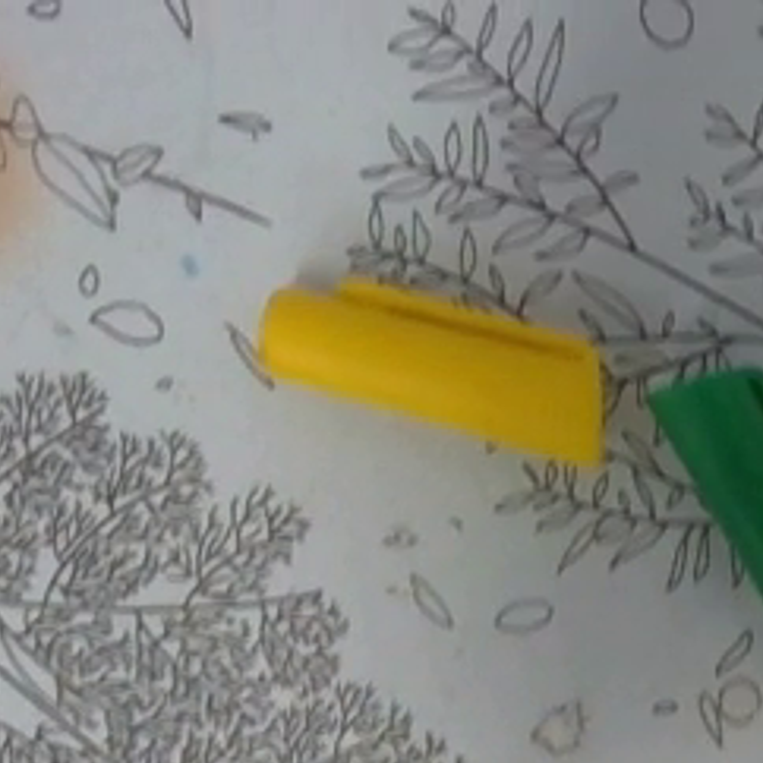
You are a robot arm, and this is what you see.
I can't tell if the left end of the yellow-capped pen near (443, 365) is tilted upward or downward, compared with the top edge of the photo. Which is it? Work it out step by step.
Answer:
Ends: left (264, 318); right (612, 409)
Result: Up.
